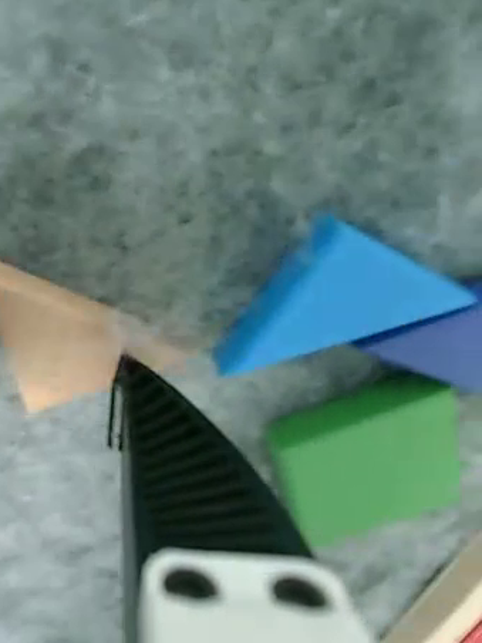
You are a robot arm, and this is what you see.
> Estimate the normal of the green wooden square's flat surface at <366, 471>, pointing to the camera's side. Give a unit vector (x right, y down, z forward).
(0.31, 0.54, -0.78)
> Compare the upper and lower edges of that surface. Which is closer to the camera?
Upper.
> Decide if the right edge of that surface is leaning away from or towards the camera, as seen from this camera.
Away.
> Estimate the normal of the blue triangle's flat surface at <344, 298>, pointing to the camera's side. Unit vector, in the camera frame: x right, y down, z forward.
(0.33, 0.54, -0.77)
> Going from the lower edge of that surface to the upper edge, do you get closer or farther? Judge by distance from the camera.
Closer.
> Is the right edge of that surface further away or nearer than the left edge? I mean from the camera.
Further away.
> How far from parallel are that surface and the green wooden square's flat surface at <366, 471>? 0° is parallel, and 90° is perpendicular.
1 deg.
